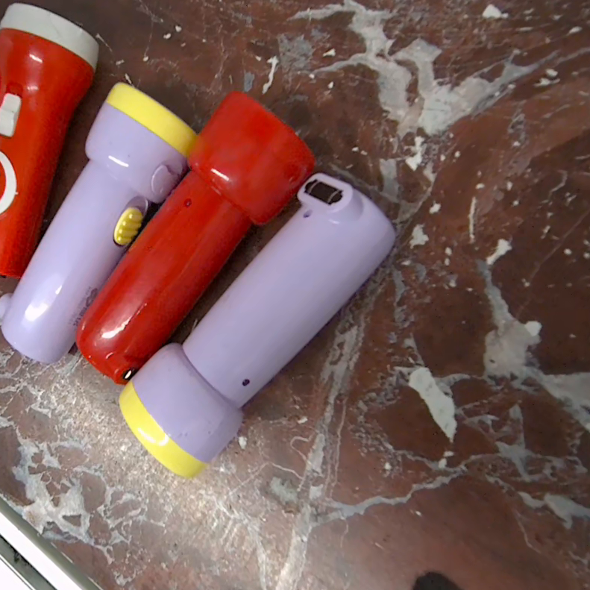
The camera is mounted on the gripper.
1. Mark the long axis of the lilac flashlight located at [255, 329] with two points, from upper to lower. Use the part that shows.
[372, 203] and [145, 447]
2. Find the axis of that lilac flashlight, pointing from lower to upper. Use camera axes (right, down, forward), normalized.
[0.69, -0.72, 0.09]
